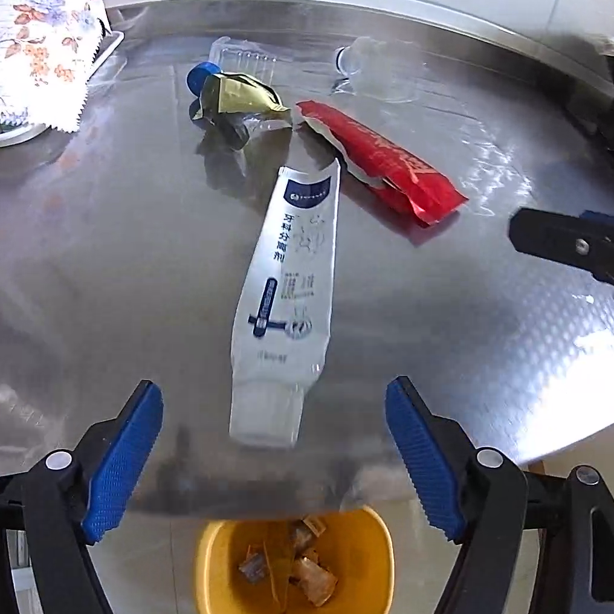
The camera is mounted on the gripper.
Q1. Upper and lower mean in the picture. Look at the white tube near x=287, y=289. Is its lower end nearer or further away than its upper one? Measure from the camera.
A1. nearer

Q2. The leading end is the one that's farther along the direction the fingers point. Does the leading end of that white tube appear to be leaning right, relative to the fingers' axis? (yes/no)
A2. yes

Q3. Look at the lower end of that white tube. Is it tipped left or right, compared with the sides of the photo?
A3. left

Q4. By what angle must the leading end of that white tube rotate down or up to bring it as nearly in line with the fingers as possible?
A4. turn it 34 deg down

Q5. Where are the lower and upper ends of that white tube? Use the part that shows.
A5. x=255, y=447 and x=317, y=130

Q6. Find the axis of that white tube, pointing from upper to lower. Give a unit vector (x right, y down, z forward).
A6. x=-0.11, y=0.78, z=-0.62

